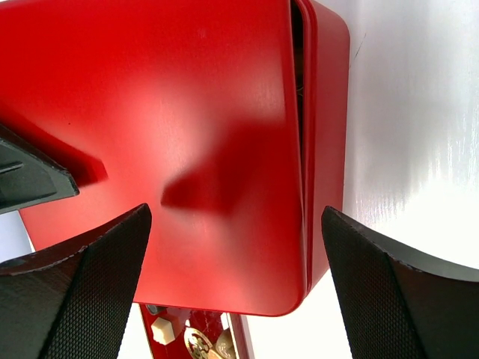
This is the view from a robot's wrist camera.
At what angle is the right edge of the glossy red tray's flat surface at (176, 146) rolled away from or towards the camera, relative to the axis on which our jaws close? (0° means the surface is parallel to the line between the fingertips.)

Towards by 15°

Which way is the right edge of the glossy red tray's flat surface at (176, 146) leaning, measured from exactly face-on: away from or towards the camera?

Towards

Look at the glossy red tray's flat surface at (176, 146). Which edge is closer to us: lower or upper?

Upper

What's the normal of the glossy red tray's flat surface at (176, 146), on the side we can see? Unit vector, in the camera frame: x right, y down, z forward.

(-0.26, 0.34, -0.90)

